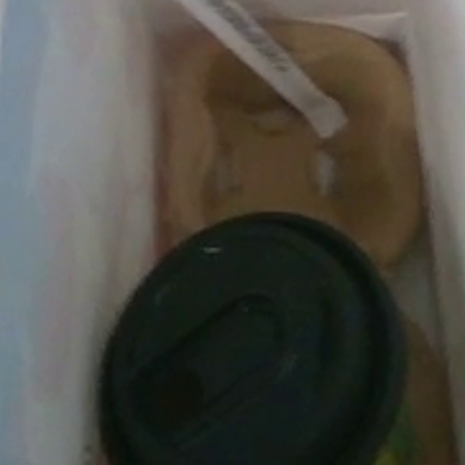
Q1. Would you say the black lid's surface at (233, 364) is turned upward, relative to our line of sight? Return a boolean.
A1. True

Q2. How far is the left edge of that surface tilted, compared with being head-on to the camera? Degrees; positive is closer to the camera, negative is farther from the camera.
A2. -16

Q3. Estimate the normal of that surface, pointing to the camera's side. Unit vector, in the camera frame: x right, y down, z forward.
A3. x=-0.26, y=-0.47, z=-0.84

